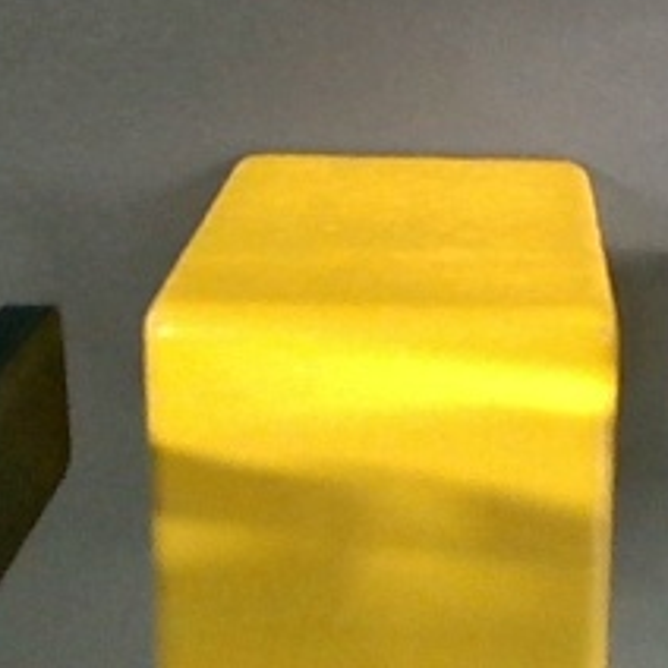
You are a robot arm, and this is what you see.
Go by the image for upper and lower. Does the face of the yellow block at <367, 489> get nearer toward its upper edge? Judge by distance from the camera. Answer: Yes
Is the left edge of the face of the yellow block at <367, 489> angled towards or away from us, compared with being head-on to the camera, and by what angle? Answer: 4 deg away from us
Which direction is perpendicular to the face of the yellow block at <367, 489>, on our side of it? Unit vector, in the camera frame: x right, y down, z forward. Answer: x=-0.09, y=0.45, z=-0.89
